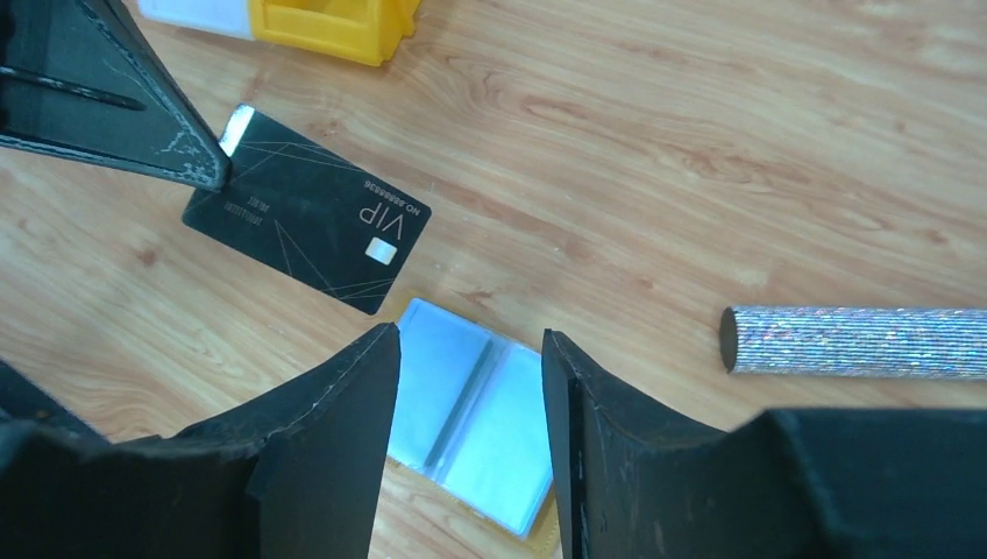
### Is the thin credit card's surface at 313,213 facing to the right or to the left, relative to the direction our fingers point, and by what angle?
14° to the right

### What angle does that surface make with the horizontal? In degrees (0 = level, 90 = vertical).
36°

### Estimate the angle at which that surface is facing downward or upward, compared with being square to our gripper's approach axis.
40° upward

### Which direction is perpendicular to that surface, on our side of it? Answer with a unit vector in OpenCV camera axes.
[0.19, 0.18, -0.96]

